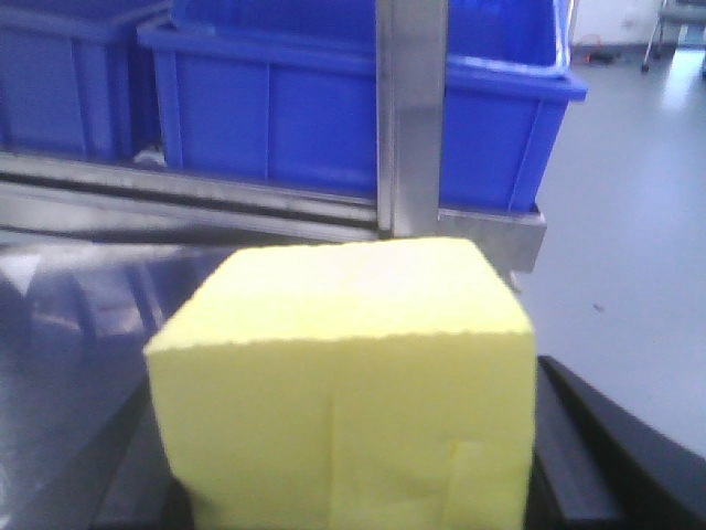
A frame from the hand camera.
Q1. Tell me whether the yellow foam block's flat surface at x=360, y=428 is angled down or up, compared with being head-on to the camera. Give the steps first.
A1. Normal (right, down, forward): x=-0.01, y=0.40, z=-0.92
Result: down

